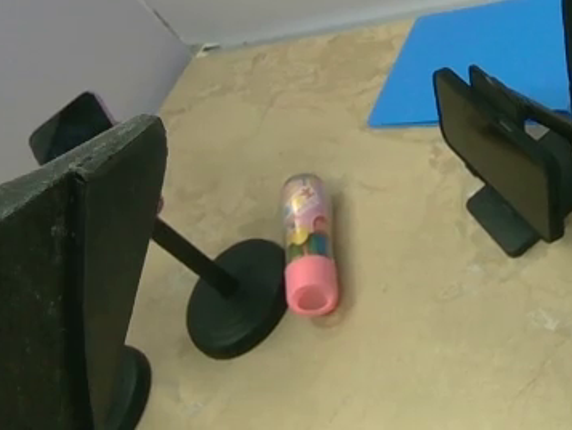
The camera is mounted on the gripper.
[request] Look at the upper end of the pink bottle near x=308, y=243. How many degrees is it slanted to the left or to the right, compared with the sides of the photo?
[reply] left by 3 deg
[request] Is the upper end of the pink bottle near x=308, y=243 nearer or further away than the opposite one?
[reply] further away
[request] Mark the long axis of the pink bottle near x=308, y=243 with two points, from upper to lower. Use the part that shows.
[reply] x=305, y=174 and x=311, y=316
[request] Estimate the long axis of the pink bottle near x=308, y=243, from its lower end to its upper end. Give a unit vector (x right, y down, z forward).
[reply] [-0.02, -0.79, 0.61]
